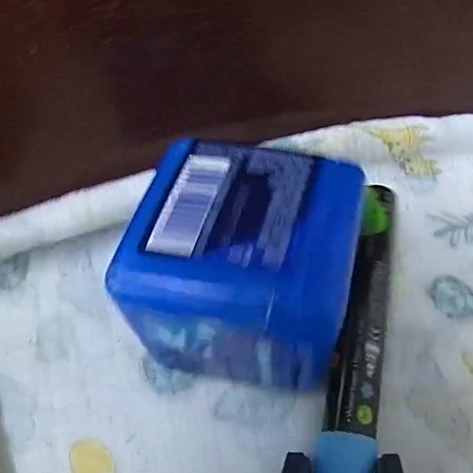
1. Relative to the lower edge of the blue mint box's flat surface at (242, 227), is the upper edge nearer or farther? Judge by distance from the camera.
Farther.
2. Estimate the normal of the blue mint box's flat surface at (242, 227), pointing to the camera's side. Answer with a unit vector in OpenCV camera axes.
x=-0.04, y=-0.58, z=-0.81
